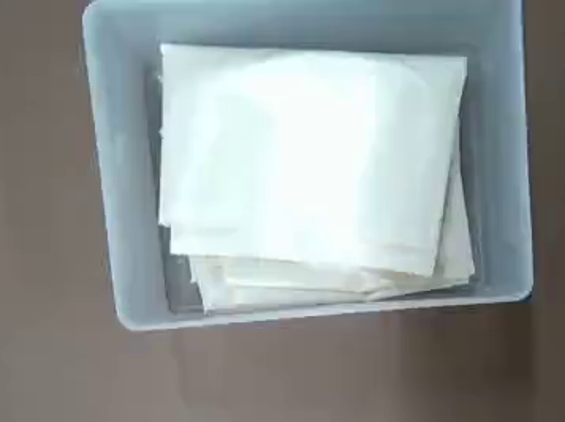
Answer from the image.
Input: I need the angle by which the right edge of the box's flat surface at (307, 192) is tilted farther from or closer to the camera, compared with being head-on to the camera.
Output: 4° closer to the camera
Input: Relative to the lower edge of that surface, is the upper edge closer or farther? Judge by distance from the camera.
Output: farther
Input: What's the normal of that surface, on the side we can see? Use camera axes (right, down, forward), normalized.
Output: x=-0.11, y=-0.19, z=-0.98
